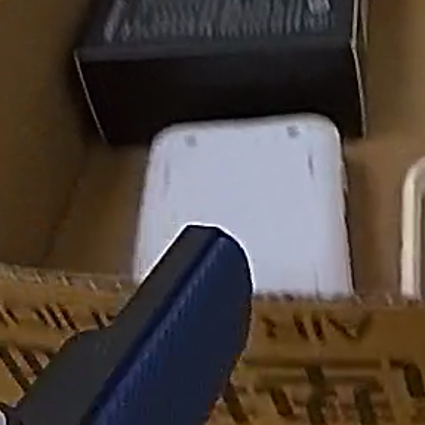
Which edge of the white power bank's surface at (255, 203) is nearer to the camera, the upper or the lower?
lower
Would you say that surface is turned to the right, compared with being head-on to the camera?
no
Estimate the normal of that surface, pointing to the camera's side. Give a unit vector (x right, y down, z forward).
x=-0.22, y=-0.65, z=-0.72
